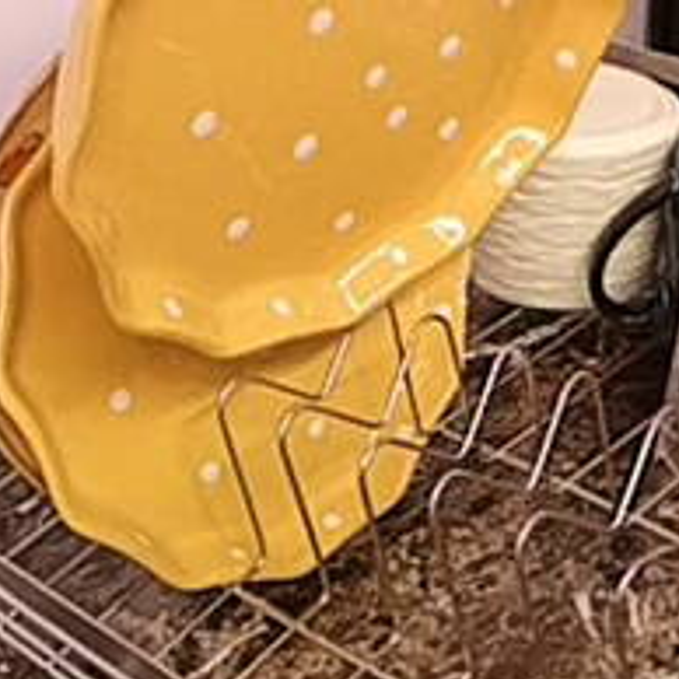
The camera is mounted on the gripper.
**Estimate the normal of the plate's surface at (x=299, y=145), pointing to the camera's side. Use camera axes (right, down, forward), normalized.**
x=0.65, y=0.56, z=-0.52

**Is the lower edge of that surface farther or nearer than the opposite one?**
Farther

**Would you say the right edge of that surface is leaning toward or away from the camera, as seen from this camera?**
Away from the camera

